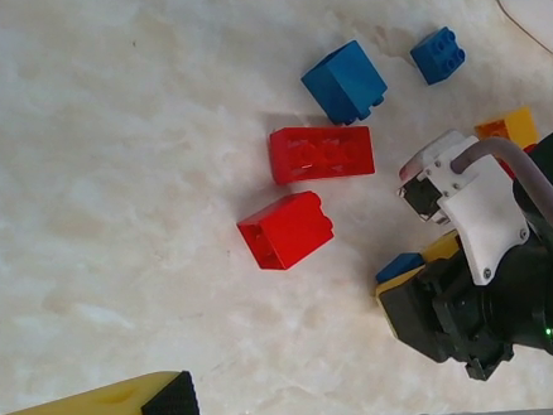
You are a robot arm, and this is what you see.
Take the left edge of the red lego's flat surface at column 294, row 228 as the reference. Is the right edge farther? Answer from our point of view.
Yes

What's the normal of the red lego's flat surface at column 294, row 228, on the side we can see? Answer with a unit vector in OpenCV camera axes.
x=0.45, y=-0.08, z=-0.89

